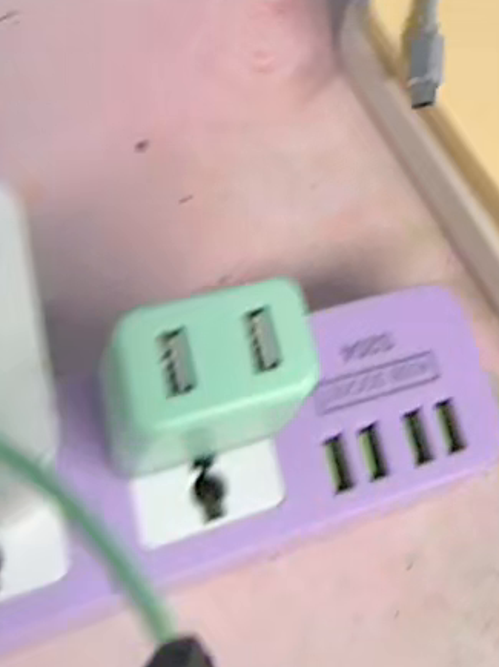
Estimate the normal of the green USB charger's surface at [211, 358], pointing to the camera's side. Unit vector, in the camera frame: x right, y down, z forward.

x=0.16, y=-0.16, z=-0.97

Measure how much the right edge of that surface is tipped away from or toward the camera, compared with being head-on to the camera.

8° away from the camera

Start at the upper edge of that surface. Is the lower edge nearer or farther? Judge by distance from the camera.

nearer

